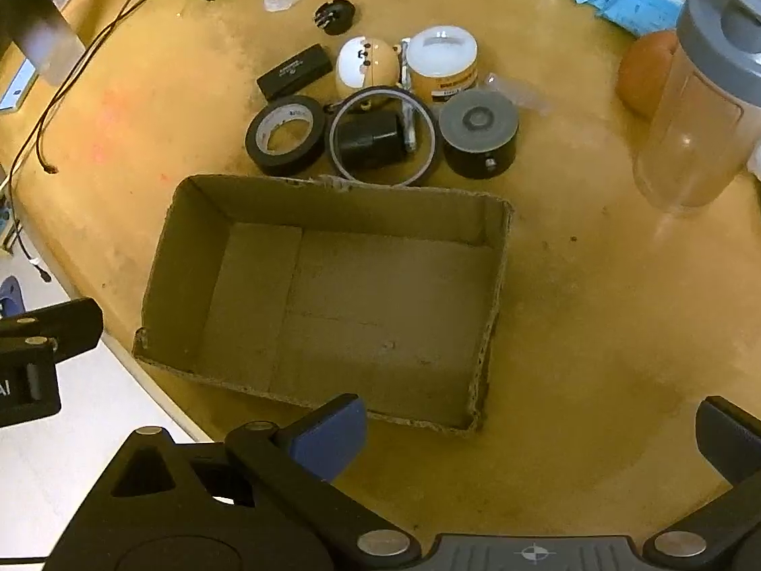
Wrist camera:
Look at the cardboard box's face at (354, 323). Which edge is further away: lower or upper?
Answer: Upper.
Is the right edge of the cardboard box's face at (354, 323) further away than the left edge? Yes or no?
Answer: No.
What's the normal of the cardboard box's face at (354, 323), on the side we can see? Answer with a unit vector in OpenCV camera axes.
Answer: x=-0.22, y=-0.29, z=-0.93
